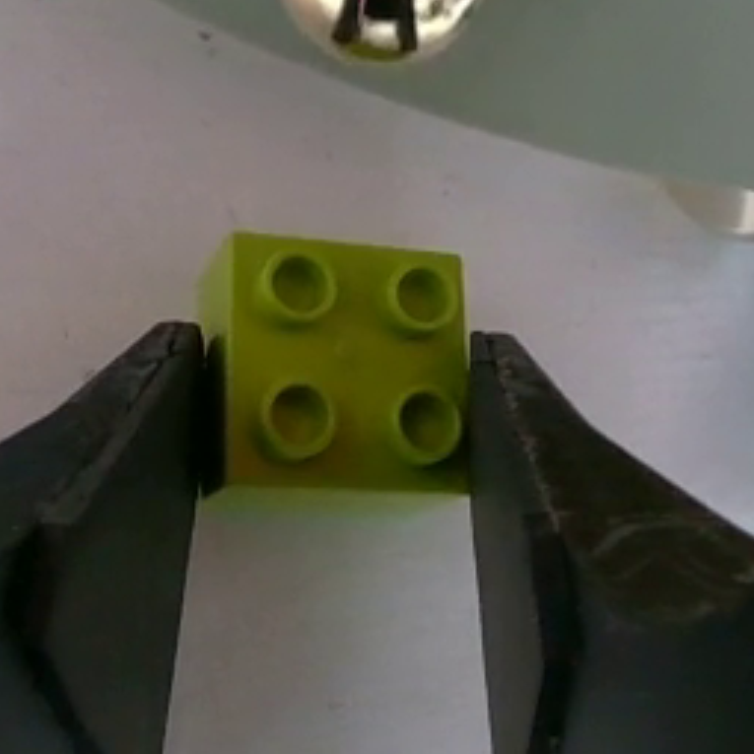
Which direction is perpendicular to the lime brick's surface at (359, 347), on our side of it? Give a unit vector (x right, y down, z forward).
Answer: [0.24, -0.24, -0.94]
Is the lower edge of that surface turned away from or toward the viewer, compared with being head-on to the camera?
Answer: Toward the viewer
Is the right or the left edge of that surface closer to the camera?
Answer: The left edge
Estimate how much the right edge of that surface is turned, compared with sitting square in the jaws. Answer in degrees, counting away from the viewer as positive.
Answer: 15
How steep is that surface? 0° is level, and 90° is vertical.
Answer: 7°
